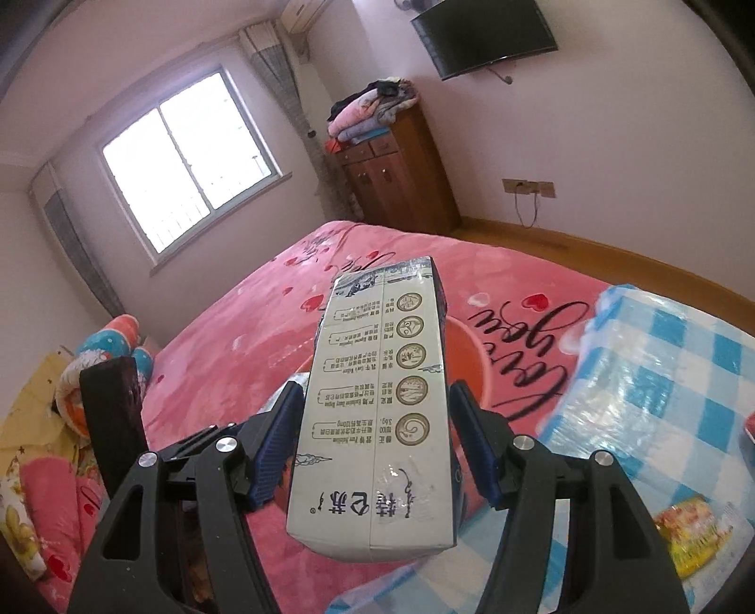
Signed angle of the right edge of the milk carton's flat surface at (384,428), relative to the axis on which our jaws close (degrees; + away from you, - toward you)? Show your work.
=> Normal (right, down, forward): [-0.30, -0.67, -0.68]
Line between the fingertips: [1.00, 0.00, -0.01]
Result: -17
